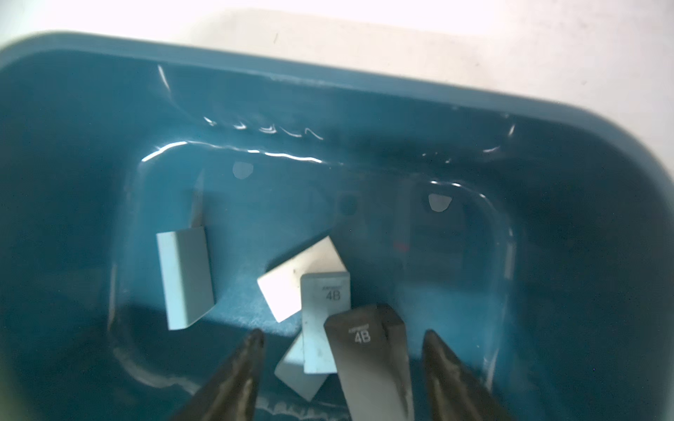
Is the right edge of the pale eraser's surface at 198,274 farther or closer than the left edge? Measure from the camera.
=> farther
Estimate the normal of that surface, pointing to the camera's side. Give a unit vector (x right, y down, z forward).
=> x=0.97, y=-0.11, z=-0.20
